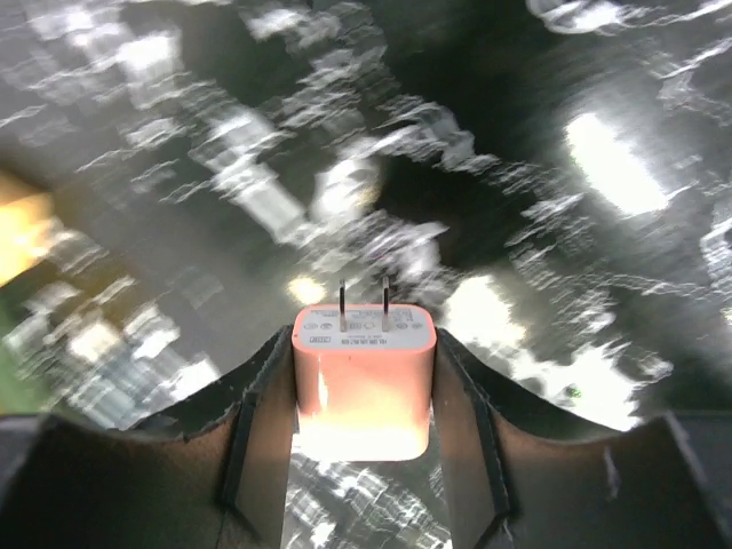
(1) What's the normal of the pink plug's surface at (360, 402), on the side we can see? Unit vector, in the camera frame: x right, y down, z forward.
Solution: x=-0.03, y=0.39, z=-0.92
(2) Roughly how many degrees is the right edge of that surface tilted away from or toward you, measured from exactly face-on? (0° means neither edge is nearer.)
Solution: Toward by 3 deg
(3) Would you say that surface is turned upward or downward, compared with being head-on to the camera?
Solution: Down
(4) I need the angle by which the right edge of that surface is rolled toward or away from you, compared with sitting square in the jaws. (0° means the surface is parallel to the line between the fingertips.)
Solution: Toward by 1 deg
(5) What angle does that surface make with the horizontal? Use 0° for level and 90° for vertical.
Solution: 17 deg
